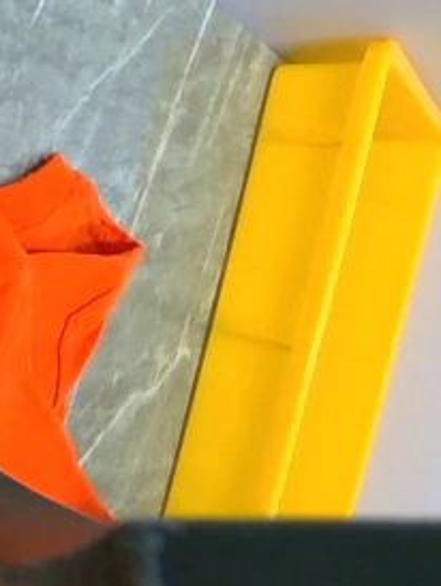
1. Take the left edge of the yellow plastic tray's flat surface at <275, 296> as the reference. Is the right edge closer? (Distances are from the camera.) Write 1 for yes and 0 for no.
1
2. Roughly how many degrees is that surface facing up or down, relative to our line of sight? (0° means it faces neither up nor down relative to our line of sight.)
7 deg up
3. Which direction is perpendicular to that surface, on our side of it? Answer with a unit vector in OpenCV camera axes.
x=-0.47, y=-0.11, z=-0.87
